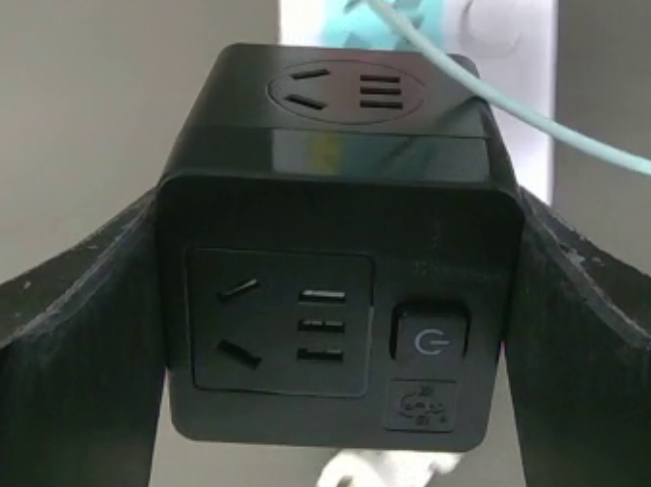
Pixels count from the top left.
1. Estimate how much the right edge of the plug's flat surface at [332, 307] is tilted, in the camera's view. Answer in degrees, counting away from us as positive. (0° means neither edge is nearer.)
-3
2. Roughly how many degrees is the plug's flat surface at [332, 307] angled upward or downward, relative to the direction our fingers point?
28 degrees up.
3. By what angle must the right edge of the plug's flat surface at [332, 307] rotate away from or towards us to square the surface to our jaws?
Turn it 1 degree away from us.
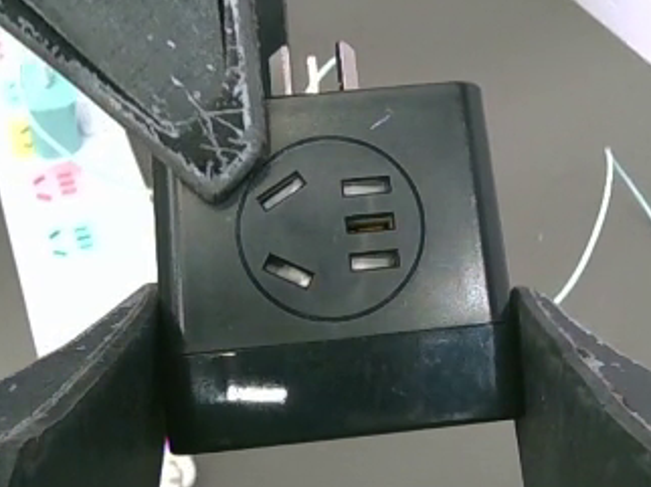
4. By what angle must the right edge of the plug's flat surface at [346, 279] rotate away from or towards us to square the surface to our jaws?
Turn it 4 degrees towards us.
